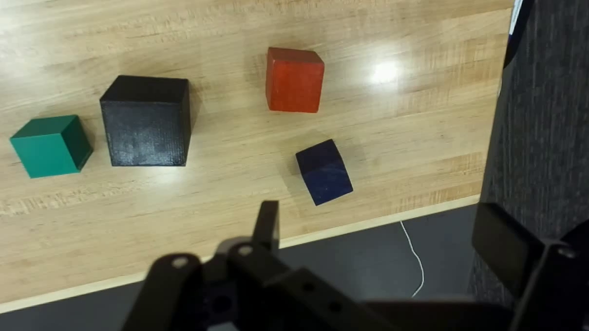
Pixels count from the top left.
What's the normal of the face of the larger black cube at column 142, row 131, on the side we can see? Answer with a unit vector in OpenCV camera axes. [0.15, 0.49, -0.86]
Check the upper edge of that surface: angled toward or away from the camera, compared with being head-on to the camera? toward
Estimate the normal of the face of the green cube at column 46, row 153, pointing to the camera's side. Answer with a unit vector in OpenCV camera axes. [0.17, 0.47, -0.87]
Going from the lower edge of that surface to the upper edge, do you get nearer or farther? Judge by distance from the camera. nearer
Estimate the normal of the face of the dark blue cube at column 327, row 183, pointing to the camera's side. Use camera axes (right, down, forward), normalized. [0.08, 0.48, -0.87]
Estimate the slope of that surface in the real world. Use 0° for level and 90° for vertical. 5°
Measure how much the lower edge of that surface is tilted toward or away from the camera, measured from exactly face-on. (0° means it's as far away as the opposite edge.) away by 32°
